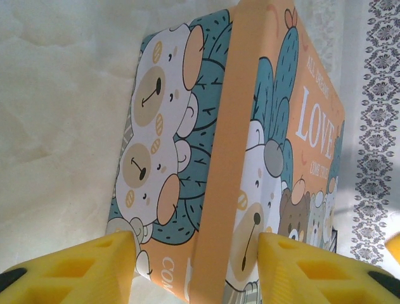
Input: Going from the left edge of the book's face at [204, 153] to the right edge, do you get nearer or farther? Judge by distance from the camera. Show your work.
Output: Normal (right, down, forward): [-0.64, -0.17, -0.75]
Result: Nearer.
